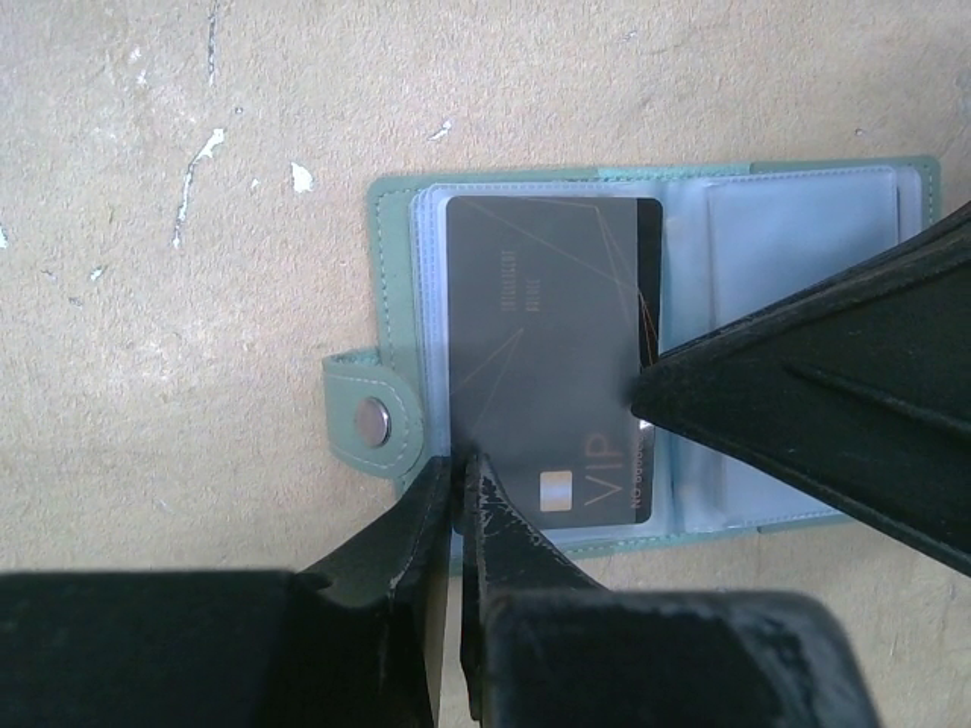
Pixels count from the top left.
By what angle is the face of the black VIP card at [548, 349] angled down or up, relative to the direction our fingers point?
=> up by 40°
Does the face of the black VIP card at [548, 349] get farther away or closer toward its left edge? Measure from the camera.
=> closer
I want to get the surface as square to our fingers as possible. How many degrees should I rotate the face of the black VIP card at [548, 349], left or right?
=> turn it left by 7°
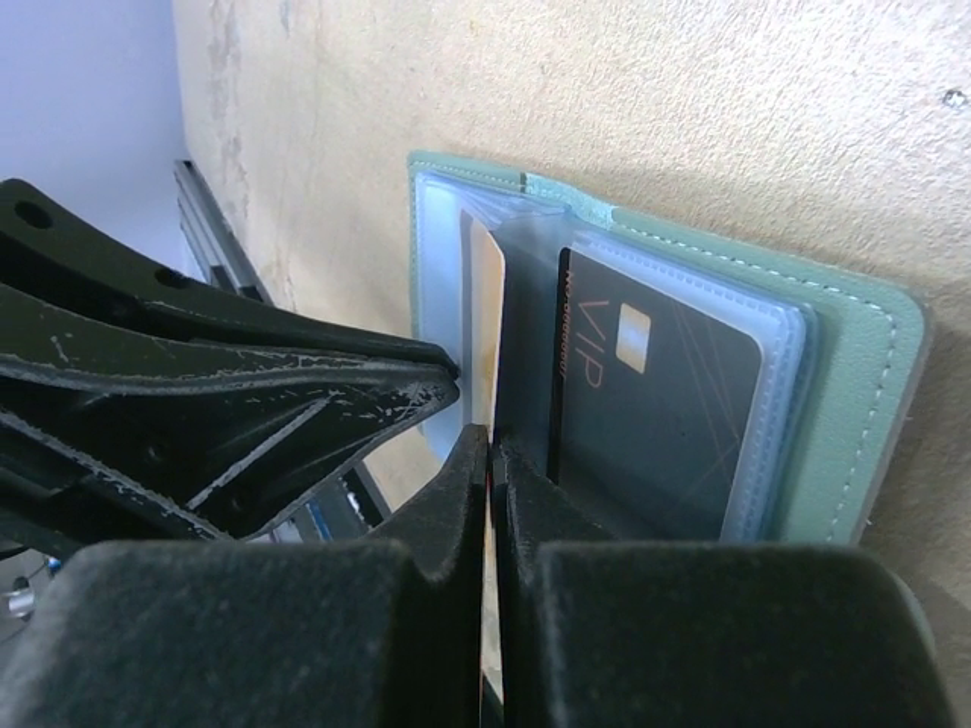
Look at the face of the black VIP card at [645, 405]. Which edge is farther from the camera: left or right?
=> left
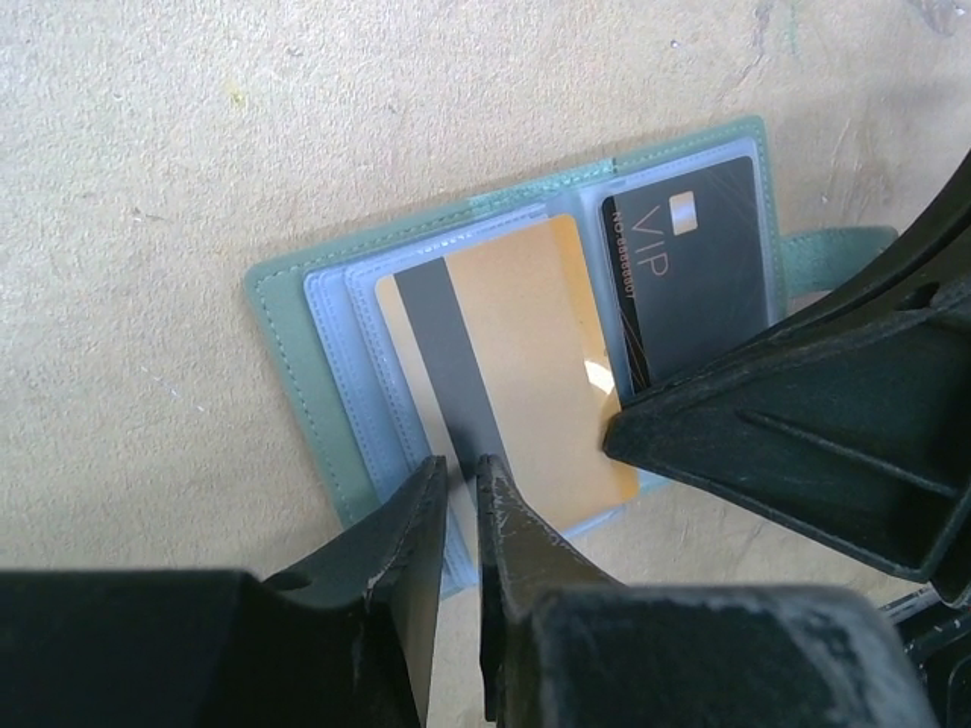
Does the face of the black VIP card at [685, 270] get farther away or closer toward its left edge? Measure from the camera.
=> closer
